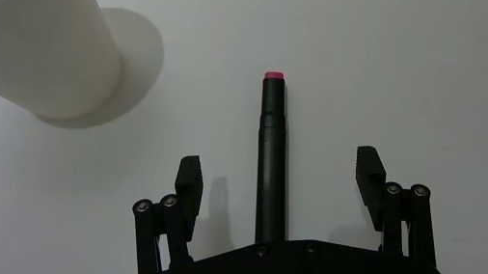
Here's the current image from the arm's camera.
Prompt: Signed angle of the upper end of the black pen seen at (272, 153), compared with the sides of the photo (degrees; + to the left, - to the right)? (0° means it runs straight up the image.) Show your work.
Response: Ends: upper (273, 72); lower (270, 243)
Result: -1

